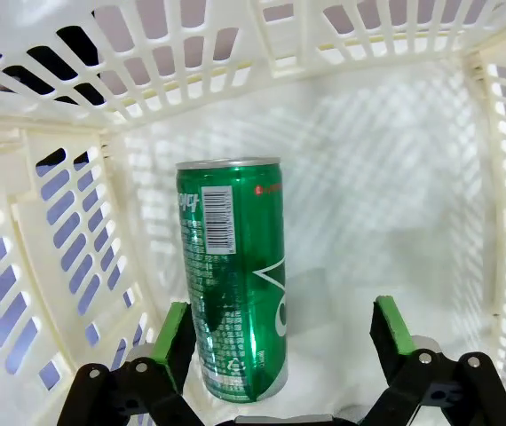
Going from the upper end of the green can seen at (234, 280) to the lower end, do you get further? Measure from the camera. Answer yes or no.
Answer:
yes
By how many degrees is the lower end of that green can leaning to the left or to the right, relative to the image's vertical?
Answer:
right by 4°
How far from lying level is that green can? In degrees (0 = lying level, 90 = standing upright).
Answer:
3°
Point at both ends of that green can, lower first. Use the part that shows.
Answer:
(245, 402) and (229, 158)
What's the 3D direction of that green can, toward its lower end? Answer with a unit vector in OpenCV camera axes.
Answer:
x=0.03, y=0.99, z=0.15
